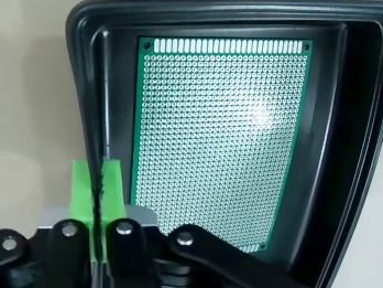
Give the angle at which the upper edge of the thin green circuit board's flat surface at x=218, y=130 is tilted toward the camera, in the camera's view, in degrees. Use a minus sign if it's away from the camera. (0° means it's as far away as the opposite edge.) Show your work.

Normal (right, down, forward): (0.28, 0.46, -0.84)
Result: 28

